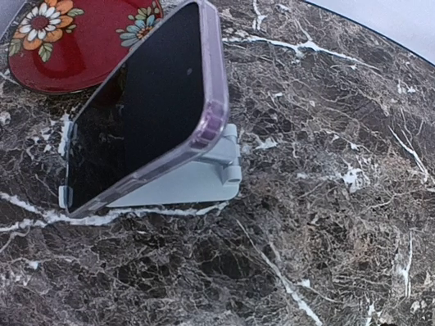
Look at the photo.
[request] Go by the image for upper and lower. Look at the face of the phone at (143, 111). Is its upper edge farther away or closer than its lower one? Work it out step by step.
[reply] Normal (right, down, forward): [-0.69, -0.17, -0.70]
Result: farther away
